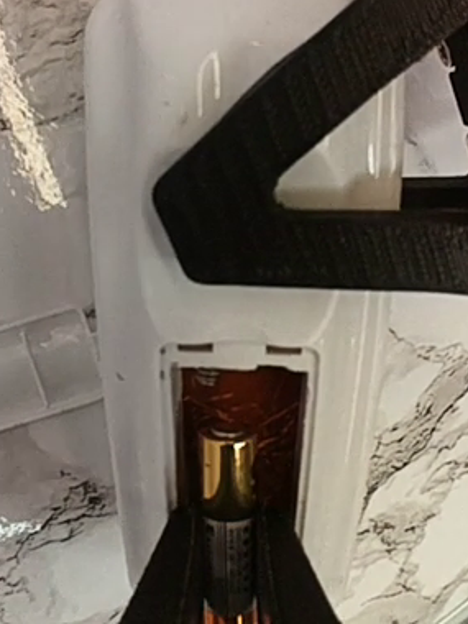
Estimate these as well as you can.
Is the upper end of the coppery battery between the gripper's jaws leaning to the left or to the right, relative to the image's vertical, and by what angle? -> 0 degrees
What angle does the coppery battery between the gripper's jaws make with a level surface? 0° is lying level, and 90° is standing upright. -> 3 degrees
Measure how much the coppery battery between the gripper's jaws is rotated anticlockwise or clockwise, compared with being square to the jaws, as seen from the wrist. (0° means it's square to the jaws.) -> 1 degree clockwise
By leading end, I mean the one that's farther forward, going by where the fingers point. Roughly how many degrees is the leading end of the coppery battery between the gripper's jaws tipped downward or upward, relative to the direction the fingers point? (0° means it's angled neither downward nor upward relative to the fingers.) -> 62 degrees up
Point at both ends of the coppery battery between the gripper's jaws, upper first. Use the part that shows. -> <228, 430> and <229, 621>
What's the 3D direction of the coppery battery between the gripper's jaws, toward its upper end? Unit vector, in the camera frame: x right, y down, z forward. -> [-0.01, -1.00, -0.06]
